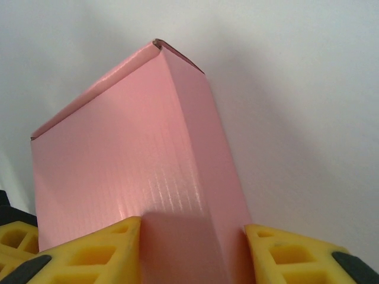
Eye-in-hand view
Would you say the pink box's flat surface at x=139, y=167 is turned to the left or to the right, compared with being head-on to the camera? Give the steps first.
Normal (right, down, forward): x=-0.49, y=-0.07, z=-0.87
Result: Left.
